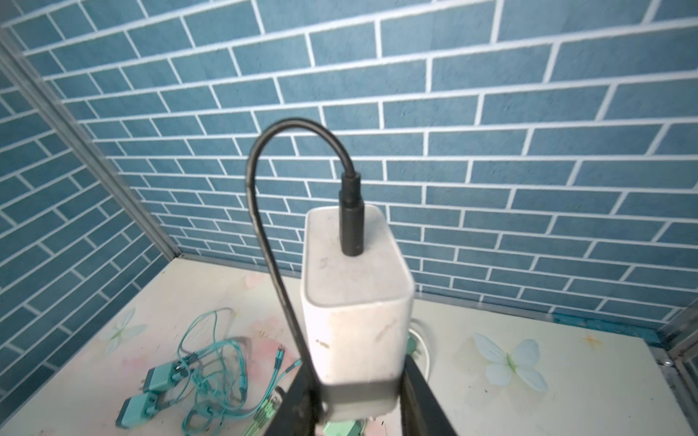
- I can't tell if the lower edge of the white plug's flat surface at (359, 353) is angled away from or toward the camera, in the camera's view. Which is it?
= Away from the camera.
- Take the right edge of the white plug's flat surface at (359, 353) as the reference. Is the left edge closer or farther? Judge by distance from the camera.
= Closer.
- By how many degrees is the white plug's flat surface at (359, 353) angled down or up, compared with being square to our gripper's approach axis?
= Down by 2 deg.
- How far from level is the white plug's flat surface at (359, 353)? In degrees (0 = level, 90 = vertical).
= 79 deg.
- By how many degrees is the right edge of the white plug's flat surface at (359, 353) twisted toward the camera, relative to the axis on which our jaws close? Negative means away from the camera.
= -6
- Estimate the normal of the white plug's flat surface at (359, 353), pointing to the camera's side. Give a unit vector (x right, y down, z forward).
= x=0.09, y=0.44, z=-0.89
